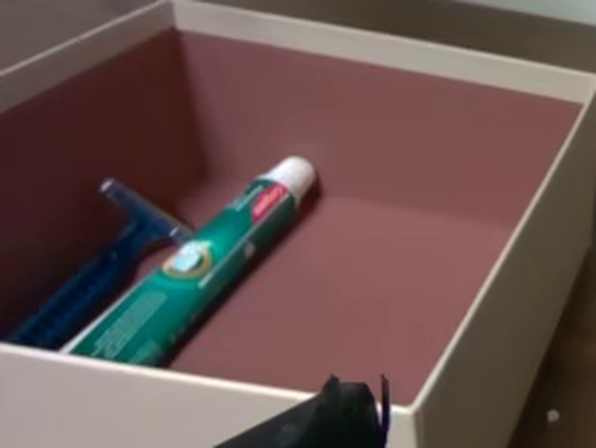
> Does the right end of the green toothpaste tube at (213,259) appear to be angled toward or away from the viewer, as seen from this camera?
Away from the viewer.
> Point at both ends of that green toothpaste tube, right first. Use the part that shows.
(310,164) and (100,369)
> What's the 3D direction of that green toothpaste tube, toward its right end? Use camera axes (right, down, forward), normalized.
(0.50, -0.61, 0.62)
